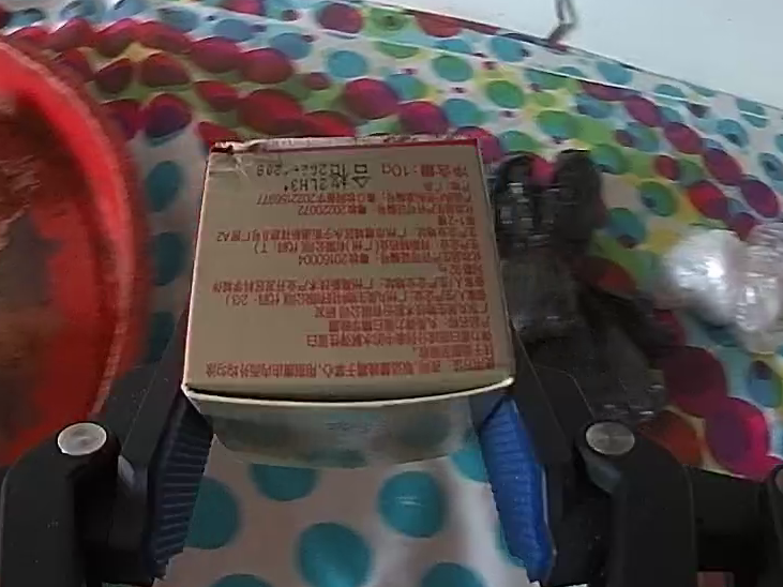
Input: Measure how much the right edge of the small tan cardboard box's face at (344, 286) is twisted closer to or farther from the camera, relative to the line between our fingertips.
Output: 1° closer.
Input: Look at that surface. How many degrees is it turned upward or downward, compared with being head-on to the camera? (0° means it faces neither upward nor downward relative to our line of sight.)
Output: 22° up.
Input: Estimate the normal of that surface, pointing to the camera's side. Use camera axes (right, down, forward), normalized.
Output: (0.05, -0.37, -0.93)
